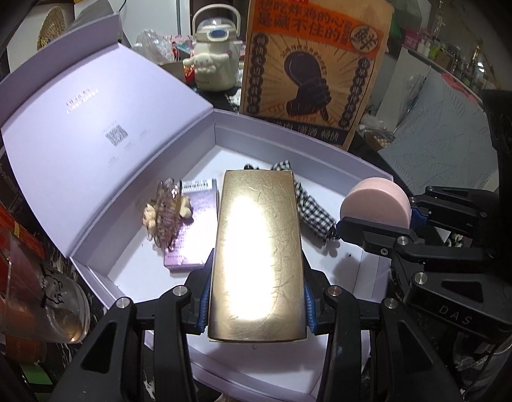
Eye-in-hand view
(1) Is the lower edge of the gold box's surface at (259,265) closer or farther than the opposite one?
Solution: closer
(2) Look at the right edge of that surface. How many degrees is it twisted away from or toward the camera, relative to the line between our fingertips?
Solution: away by 1 degree
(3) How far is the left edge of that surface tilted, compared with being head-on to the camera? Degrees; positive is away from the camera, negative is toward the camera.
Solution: -3
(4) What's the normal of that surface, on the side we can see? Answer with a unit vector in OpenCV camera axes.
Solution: x=0.03, y=-0.57, z=-0.82
